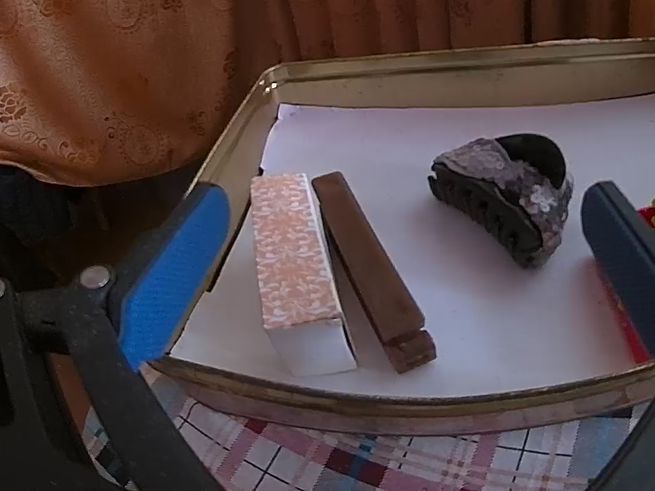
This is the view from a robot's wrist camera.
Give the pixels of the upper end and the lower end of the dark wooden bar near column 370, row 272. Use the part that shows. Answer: column 323, row 174 and column 420, row 366
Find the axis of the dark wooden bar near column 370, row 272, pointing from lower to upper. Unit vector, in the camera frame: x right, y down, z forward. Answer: x=-0.27, y=-0.71, z=0.65
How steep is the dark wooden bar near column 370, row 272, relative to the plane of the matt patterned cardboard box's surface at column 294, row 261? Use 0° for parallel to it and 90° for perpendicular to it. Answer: 1°
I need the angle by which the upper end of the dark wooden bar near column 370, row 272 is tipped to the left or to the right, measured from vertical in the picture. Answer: 27° left
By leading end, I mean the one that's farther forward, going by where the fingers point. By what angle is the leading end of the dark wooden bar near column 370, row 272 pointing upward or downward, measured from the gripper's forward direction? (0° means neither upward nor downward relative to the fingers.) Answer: 10° up
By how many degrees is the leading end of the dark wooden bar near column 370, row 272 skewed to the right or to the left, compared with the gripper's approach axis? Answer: 24° left
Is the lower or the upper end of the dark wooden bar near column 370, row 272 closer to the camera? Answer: lower
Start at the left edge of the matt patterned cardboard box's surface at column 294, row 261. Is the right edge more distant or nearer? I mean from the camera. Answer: nearer
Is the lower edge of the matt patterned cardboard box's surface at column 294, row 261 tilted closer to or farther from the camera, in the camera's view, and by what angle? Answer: 40° closer
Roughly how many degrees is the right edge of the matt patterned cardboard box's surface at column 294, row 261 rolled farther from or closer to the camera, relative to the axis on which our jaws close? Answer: 2° closer
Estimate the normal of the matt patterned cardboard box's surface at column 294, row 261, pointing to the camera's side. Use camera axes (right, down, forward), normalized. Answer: x=-0.14, y=-0.65, z=-0.74
